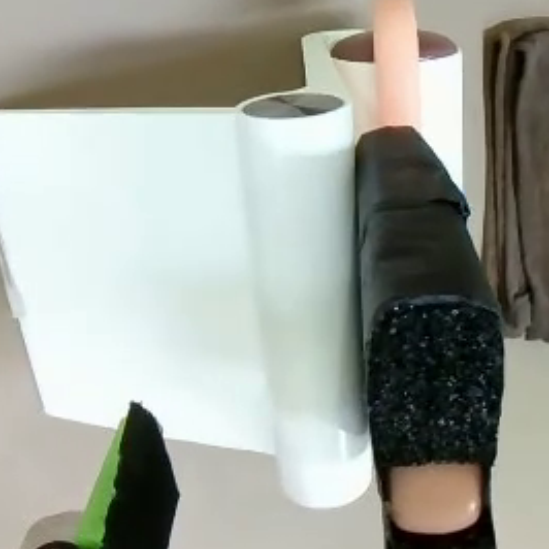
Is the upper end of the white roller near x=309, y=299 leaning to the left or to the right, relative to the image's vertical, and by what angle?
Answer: 6° left
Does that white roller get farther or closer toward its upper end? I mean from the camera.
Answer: Closer
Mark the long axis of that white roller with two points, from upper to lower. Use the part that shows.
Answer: x=289, y=92 and x=331, y=507
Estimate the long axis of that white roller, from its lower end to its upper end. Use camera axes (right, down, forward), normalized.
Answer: (-0.11, -0.89, -0.44)
